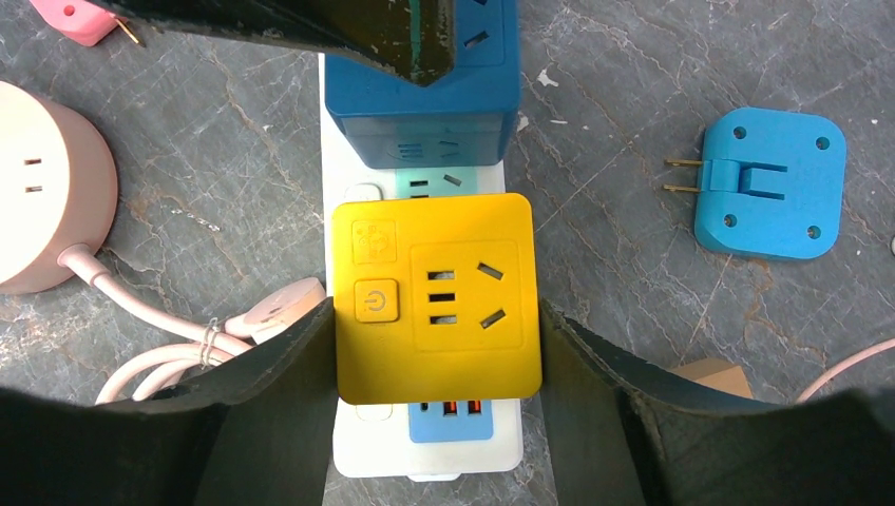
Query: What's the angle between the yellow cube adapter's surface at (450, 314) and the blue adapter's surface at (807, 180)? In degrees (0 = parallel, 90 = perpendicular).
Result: 3°
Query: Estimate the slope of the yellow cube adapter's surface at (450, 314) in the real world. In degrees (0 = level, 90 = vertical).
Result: 2°
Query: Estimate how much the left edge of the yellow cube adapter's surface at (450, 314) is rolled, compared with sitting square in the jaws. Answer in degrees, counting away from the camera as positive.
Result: 1
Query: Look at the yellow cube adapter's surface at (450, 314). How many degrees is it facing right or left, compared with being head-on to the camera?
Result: 0°
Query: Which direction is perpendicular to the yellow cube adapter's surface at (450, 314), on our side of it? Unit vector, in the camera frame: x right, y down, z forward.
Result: x=-0.01, y=-0.08, z=-1.00
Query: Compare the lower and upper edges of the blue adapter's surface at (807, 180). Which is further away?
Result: upper
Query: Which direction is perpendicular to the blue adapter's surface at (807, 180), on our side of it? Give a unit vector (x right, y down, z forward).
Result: x=-0.06, y=-0.08, z=-1.00
